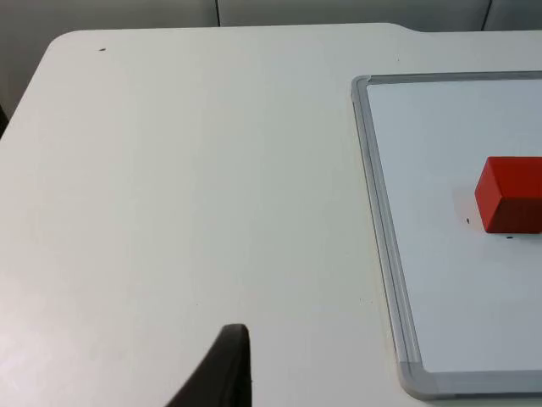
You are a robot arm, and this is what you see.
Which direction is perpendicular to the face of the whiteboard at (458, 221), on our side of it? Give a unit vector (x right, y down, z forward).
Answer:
x=-0.05, y=-0.67, z=-0.74
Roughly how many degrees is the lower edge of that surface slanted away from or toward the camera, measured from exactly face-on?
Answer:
41° toward the camera
